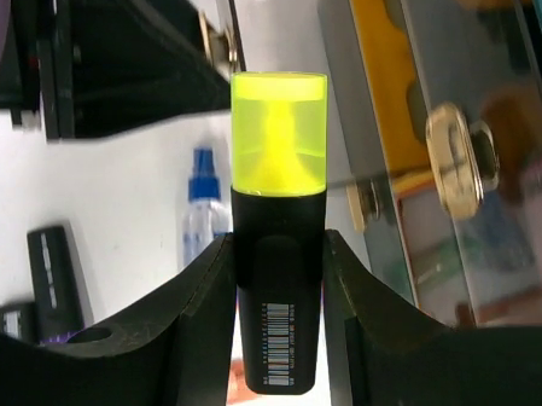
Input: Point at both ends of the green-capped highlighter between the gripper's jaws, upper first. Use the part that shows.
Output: (282, 72) and (277, 394)
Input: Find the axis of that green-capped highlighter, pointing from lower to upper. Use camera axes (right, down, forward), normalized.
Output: (0.01, -0.93, -0.38)
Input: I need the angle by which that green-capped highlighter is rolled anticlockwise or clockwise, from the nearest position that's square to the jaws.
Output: Clockwise by 3°.
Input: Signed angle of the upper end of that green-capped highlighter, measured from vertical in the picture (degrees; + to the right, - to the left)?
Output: 1
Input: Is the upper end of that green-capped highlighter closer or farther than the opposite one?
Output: Closer.
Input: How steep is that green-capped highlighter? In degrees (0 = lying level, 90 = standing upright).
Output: 29°.
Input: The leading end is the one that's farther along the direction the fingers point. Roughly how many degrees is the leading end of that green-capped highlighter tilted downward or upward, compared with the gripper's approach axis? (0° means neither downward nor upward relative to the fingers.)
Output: Upward by 60°.
